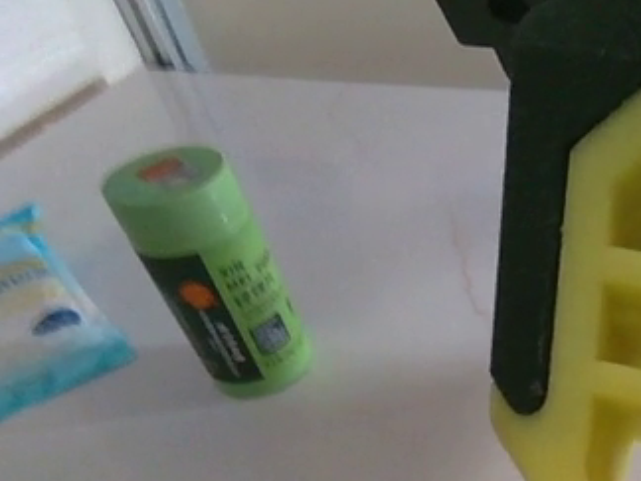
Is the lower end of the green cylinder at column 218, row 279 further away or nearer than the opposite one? further away
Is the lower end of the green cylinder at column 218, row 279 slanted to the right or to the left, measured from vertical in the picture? right
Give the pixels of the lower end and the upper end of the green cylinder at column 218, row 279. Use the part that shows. column 275, row 392 and column 154, row 153
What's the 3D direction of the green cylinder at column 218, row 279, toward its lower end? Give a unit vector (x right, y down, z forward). (0.28, 0.84, 0.46)
